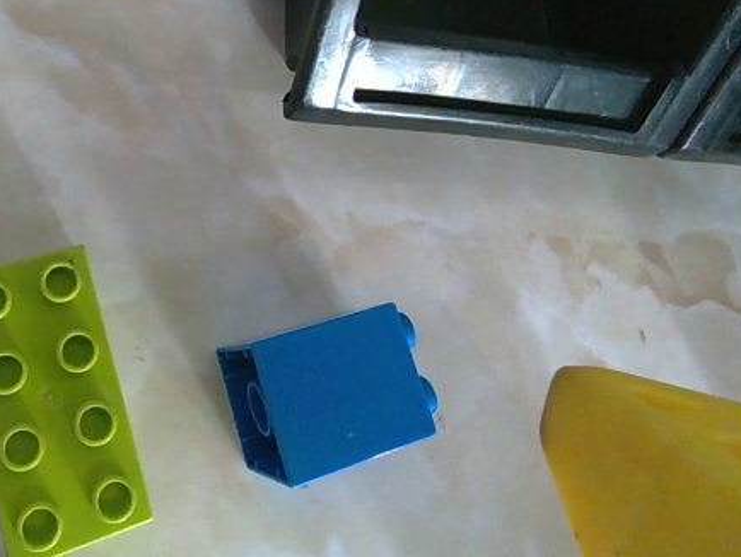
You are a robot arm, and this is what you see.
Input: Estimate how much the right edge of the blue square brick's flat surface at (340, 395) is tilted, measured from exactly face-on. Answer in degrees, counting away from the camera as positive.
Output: 23
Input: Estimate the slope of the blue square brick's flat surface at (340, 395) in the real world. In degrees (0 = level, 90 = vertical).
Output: 2 degrees
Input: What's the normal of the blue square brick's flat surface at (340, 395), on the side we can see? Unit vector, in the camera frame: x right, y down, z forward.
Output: (0.42, -0.16, -0.89)
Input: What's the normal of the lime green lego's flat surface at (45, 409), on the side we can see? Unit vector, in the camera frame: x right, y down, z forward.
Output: (0.43, -0.17, -0.89)
